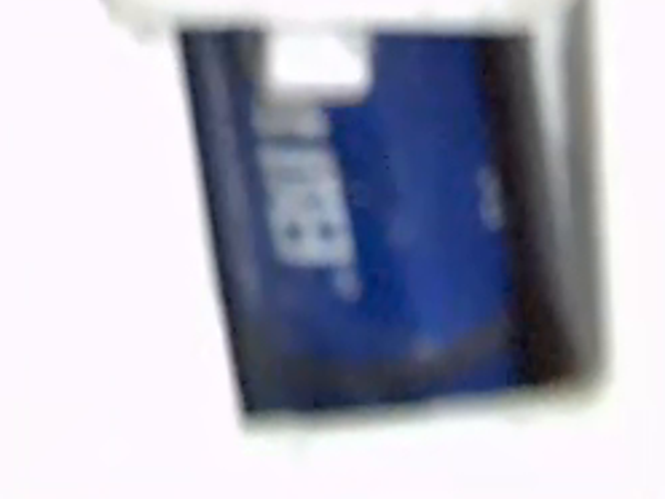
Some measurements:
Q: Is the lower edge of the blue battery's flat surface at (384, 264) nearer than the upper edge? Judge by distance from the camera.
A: No
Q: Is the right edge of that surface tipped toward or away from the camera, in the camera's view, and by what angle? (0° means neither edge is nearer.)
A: Away by 13°
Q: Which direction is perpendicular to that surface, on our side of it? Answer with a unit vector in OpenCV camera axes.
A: (0.18, 0.45, -0.87)
